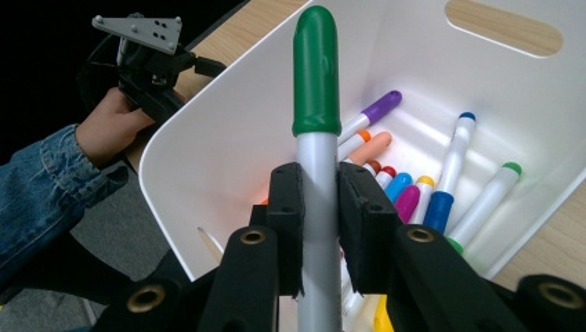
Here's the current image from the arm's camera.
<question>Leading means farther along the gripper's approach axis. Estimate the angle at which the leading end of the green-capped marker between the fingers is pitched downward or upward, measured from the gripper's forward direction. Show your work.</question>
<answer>Ends: upper (317, 6); lower (316, 136)
Axis, lower to upper (right, down, forward): [0.02, -1.00, 0.09]
Fingers: [-0.01, -0.31, 0.95]
Result: 67 degrees up</answer>
